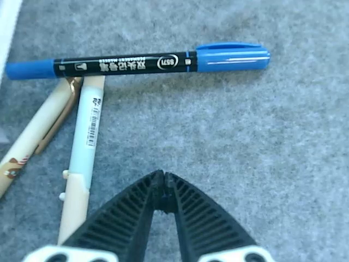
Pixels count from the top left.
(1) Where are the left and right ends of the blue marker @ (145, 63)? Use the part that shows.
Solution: (6, 73) and (269, 54)
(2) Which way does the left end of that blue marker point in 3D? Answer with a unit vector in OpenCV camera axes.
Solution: x=-1.00, y=0.09, z=-0.03
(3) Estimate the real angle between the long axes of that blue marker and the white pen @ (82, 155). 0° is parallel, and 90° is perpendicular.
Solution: 79°
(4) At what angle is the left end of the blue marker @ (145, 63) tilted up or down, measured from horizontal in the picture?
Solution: 4° down
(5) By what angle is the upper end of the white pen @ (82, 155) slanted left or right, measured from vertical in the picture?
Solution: 8° right
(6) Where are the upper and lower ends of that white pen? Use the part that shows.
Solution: (94, 74) and (69, 244)
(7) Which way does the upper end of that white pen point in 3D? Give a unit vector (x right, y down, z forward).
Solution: x=0.10, y=-0.99, z=0.13
